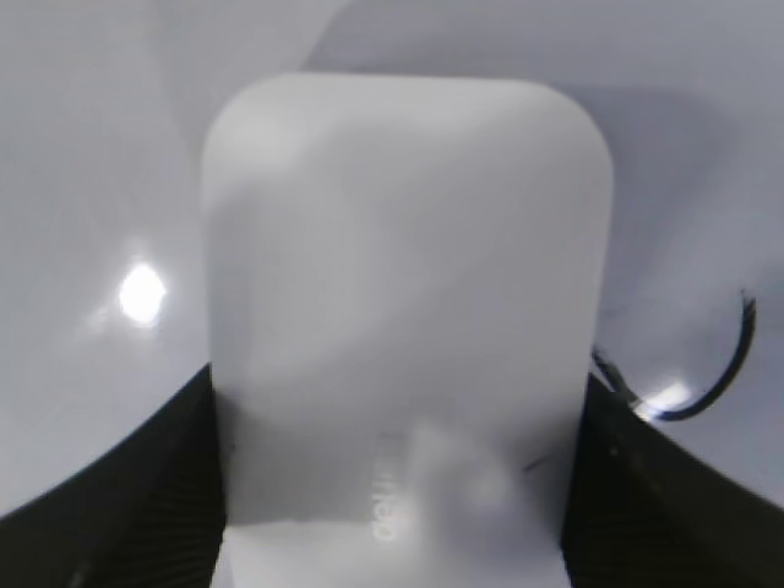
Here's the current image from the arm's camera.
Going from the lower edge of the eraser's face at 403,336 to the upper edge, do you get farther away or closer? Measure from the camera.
Closer
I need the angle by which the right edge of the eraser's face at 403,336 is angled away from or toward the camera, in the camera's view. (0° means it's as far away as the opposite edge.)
2 deg toward the camera
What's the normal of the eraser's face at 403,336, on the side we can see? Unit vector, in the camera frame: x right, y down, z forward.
(-0.06, 0.27, -0.96)
